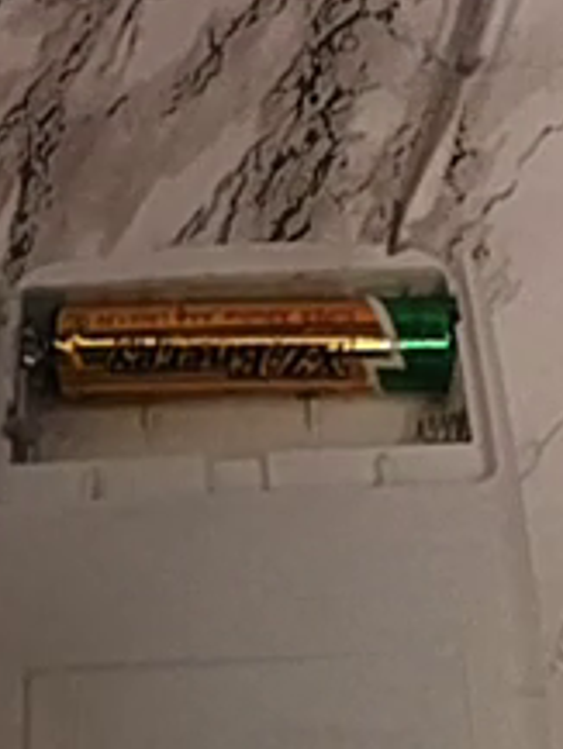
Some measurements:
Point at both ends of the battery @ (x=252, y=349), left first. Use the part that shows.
(x=50, y=360) and (x=454, y=343)
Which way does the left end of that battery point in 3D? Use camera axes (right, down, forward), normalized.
x=-1.00, y=0.04, z=0.03
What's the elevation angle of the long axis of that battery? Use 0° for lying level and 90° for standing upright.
12°.
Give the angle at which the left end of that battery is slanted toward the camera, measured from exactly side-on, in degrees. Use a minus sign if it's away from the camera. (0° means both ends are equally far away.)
-3
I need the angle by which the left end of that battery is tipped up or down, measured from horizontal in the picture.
Down by 2°.
